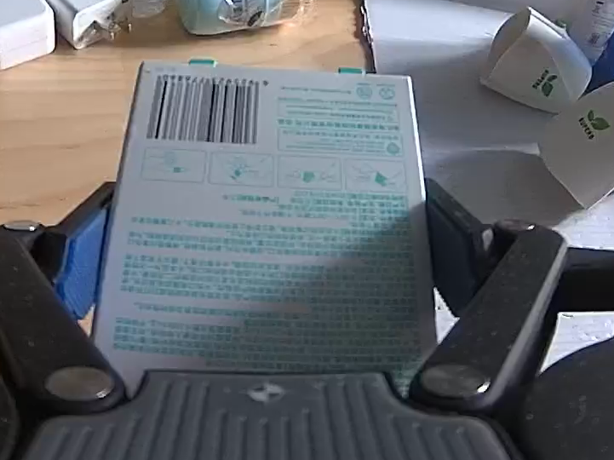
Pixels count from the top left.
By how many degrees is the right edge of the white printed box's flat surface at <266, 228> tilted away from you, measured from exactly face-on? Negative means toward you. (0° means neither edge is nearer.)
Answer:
3
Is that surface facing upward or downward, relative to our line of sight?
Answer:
up
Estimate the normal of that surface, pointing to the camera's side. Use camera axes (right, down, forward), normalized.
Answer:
(0.09, -0.43, -0.90)
